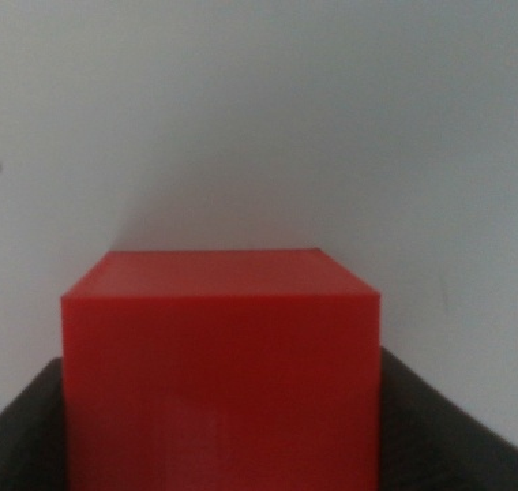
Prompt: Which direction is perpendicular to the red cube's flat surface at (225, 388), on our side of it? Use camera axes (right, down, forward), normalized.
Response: [0.13, 0.06, -0.99]

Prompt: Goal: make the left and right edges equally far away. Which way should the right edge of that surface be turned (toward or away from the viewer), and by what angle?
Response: Turn it 4 degrees toward the viewer

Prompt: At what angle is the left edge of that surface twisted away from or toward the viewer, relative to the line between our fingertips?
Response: 3 degrees toward

